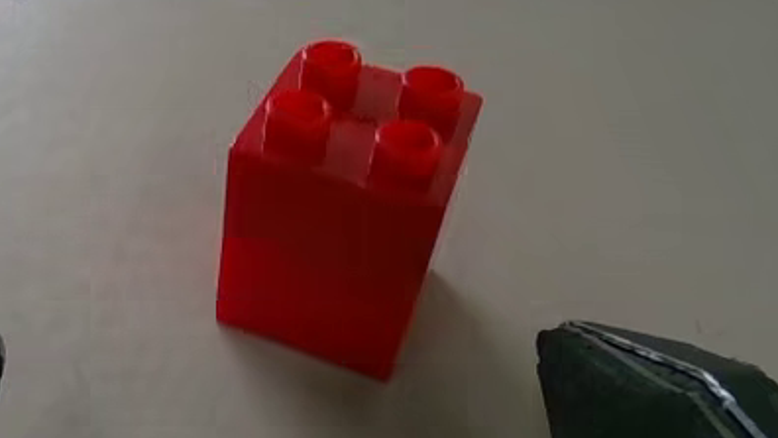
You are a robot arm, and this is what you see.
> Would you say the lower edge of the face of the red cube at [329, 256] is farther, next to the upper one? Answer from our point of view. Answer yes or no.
yes
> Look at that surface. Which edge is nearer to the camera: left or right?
the right edge
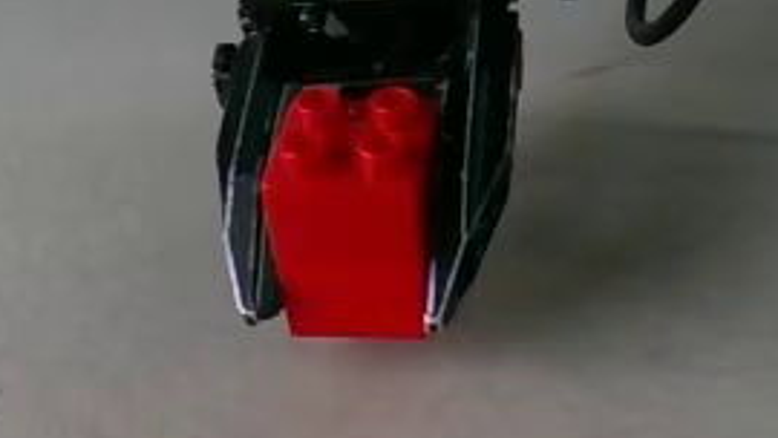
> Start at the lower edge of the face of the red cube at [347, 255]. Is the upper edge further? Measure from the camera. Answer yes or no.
no
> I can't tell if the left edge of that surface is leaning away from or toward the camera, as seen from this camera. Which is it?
away from the camera
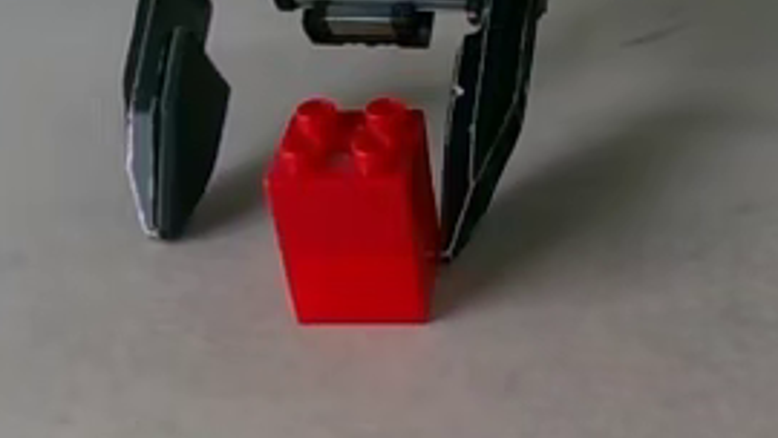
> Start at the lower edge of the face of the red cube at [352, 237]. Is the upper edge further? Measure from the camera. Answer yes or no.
no
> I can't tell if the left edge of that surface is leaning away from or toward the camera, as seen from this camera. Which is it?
away from the camera
